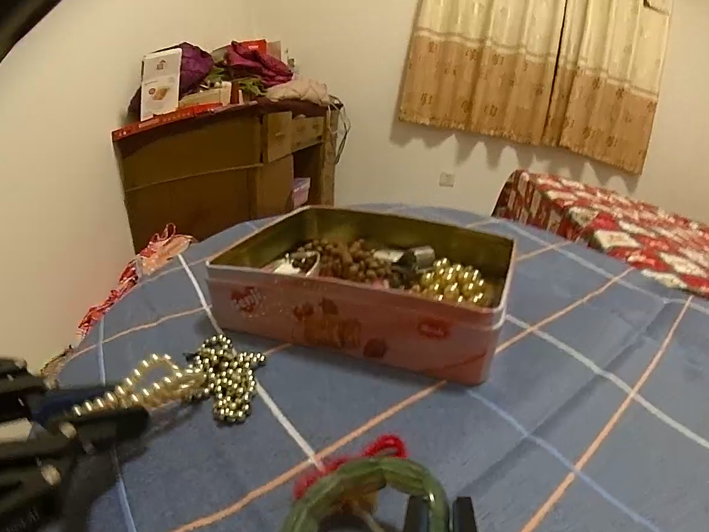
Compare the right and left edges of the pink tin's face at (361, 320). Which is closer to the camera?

Right.

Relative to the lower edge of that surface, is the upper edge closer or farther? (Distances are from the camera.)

Closer.

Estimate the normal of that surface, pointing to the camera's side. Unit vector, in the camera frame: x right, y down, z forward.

[-0.40, 0.31, -0.86]

